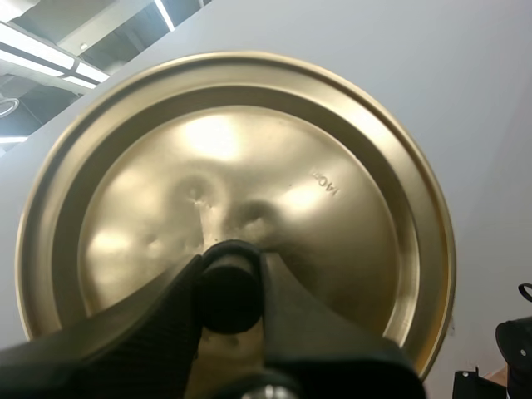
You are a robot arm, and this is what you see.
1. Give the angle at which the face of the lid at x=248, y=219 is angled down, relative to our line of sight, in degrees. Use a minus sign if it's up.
7
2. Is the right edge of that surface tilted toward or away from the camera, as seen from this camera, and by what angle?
5 degrees toward the camera
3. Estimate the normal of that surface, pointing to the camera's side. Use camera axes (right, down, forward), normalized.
(-0.02, 0.05, -1.00)
